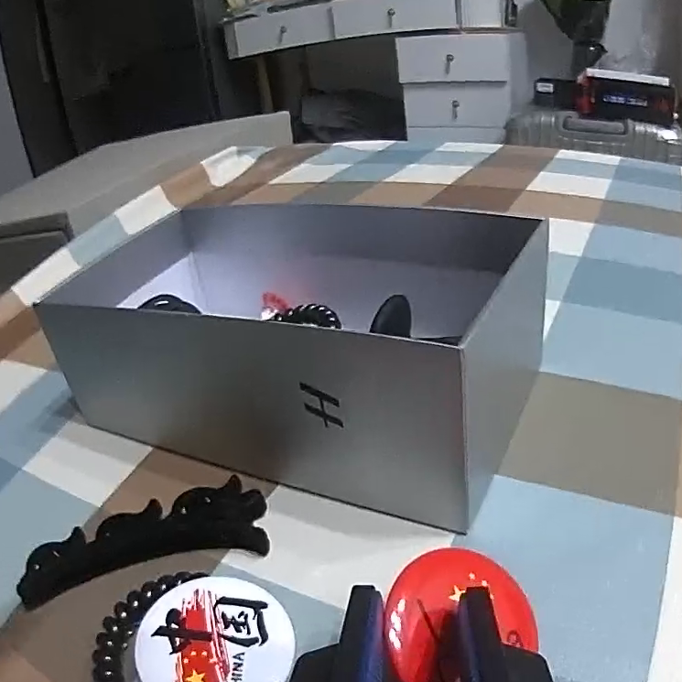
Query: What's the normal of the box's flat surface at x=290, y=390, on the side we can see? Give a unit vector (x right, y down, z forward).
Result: (-0.48, 0.50, -0.72)
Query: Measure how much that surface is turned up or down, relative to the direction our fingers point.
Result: Down by 29°
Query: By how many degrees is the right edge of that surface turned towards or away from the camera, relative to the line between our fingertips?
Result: Towards the camera by 22°
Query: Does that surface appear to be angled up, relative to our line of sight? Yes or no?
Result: No
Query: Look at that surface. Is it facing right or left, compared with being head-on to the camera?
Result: Left
